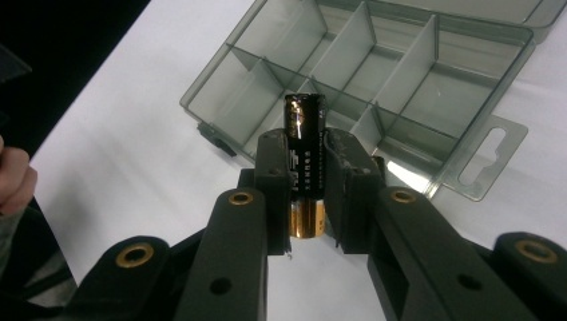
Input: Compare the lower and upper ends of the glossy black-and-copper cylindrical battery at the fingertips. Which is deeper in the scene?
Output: the lower end
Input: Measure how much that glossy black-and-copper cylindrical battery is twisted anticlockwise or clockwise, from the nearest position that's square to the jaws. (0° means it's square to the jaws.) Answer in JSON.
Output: {"direction": "anticlockwise", "degrees": 3}
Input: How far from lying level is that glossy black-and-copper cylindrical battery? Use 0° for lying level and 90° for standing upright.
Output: 32 degrees
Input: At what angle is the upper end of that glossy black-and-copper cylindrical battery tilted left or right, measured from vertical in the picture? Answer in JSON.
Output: {"direction": "left", "degrees": 1}
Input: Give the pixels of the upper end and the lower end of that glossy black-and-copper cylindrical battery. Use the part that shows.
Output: (306, 93) and (309, 237)
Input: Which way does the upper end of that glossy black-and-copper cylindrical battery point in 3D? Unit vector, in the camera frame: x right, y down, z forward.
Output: x=-0.04, y=-0.98, z=-0.19
